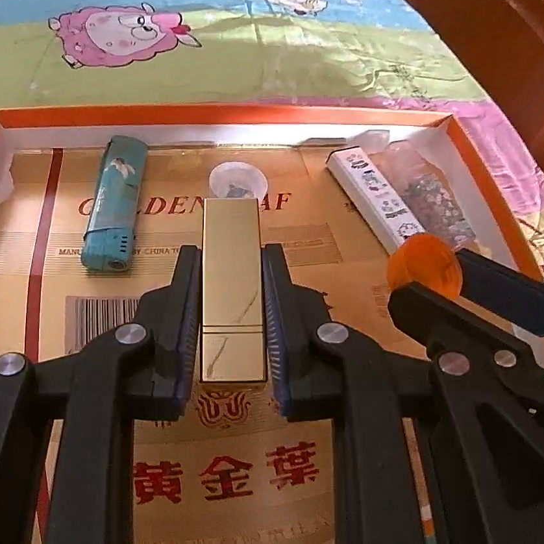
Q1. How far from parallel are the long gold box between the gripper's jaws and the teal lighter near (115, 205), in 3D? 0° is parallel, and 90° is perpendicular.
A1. 6°

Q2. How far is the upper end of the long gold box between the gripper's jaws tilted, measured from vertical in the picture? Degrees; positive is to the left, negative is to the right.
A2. 0

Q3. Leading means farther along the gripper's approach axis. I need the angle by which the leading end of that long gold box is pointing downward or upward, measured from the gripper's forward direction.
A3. 33° upward

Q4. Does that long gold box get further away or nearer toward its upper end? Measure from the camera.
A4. further away

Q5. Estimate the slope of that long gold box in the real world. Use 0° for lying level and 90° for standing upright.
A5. 1°

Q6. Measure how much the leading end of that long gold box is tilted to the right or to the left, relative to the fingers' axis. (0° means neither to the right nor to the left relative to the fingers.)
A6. 1° to the right

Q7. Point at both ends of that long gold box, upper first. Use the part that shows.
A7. (233, 191) and (231, 386)

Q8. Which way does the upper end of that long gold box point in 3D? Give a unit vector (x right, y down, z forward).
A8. (-0.05, -0.91, 0.42)

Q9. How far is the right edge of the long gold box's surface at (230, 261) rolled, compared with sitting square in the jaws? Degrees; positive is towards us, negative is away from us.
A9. -1

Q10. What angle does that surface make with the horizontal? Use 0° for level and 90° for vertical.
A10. 6°

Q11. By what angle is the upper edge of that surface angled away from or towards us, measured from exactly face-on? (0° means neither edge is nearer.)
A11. 28° away from us

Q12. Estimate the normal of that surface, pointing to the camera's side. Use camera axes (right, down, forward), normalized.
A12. (0.11, -0.45, -0.89)

